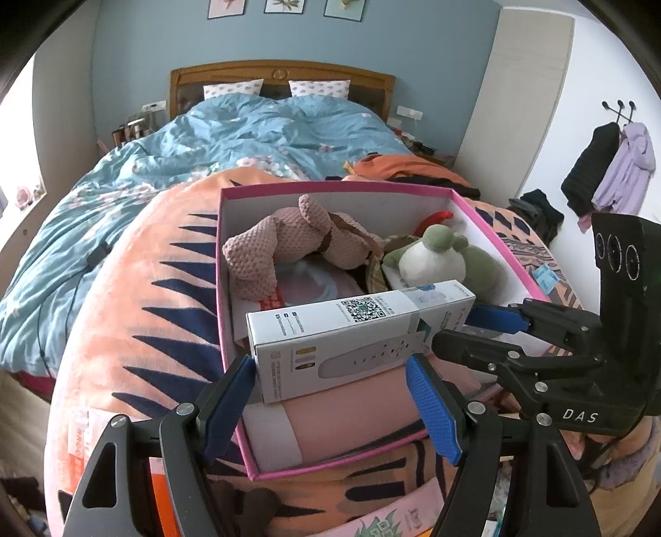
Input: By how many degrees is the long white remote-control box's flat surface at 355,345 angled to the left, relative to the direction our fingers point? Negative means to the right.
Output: -24
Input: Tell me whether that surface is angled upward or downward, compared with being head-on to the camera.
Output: downward
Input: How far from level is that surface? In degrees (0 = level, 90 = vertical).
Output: 62 degrees
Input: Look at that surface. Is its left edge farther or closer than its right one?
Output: closer
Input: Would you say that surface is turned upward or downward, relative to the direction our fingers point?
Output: downward
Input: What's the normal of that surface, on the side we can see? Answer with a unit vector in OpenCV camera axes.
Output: (0.40, 0.29, -0.87)
